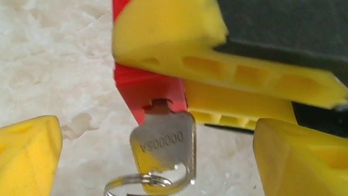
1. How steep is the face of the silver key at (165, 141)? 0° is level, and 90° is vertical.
53 deg
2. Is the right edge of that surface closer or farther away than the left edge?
closer
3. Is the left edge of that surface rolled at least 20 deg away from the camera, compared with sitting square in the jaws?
yes
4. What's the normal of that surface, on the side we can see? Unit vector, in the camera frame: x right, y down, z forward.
(-0.43, -0.20, -0.88)
